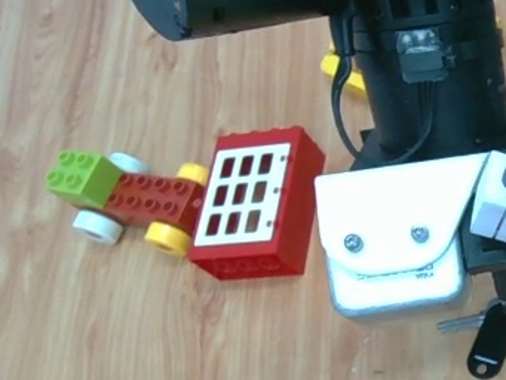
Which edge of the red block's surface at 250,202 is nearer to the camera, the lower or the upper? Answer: the lower edge
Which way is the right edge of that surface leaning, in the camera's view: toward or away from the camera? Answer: toward the camera
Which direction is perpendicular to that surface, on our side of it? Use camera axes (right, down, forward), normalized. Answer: x=-0.54, y=-0.52, z=-0.66
